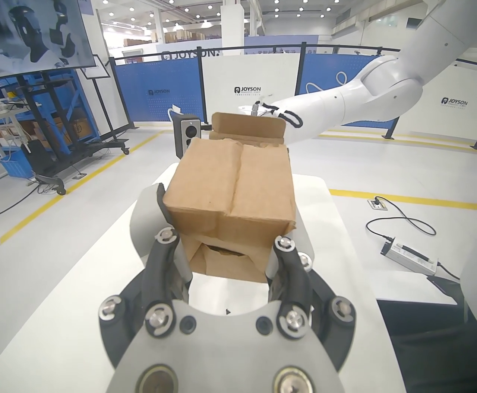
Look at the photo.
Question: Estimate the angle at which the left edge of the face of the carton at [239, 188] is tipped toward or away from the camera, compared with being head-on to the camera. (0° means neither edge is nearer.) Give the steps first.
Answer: Normal (right, down, forward): (0.06, -0.65, -0.76)
Result: 5 degrees toward the camera

